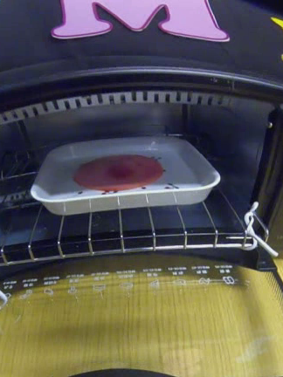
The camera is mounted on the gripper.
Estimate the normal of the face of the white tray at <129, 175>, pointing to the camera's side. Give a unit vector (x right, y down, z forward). [-0.04, -0.85, -0.52]
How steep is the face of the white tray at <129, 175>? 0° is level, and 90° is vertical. 0°
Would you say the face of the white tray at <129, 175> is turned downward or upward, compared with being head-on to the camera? up
